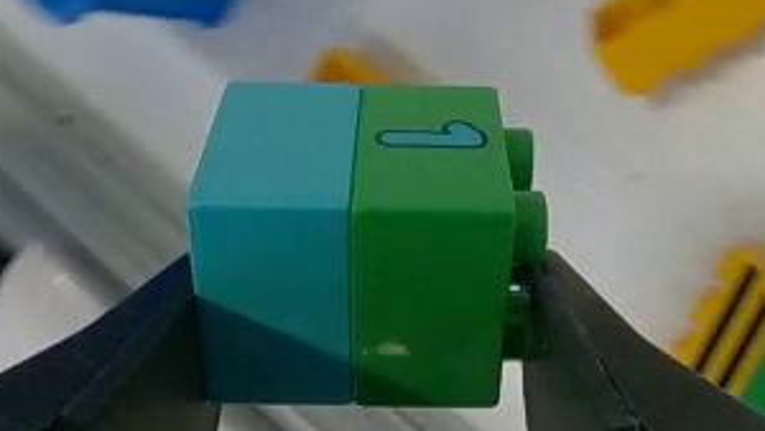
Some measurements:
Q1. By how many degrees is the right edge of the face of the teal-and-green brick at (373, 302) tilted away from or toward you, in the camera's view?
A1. toward me by 4 degrees

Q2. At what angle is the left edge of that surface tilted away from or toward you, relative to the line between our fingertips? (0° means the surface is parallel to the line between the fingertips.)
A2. away from me by 1 degree

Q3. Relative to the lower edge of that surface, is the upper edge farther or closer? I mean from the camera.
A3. closer

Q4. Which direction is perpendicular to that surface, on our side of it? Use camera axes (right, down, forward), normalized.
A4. (-0.05, 0.53, -0.85)

